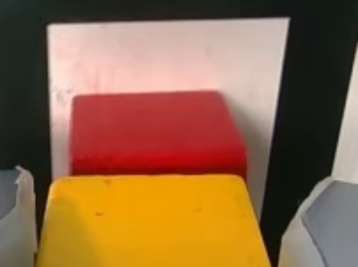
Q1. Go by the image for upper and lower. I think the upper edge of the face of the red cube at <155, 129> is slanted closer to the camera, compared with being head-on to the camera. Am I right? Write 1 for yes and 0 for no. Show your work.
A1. Normal (right, down, forward): (0.03, -0.92, -0.40)
Result: 0

